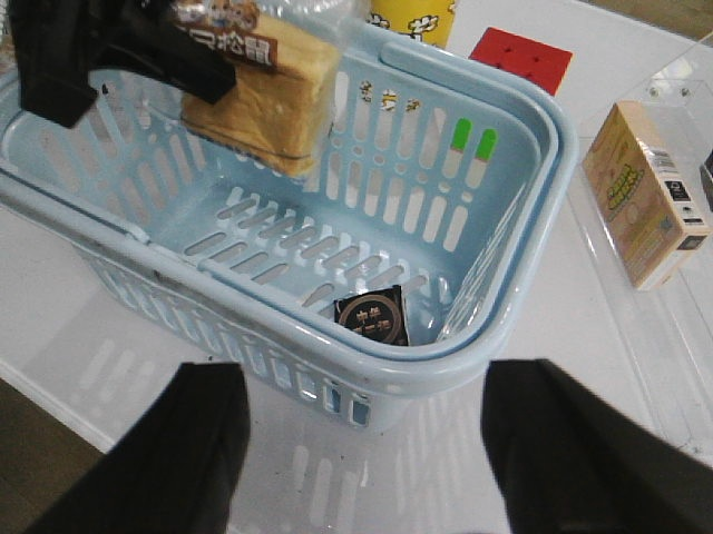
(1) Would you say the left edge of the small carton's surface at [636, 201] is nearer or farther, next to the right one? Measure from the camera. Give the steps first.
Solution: Normal (right, down, forward): [-0.99, 0.01, -0.10]
Result: farther
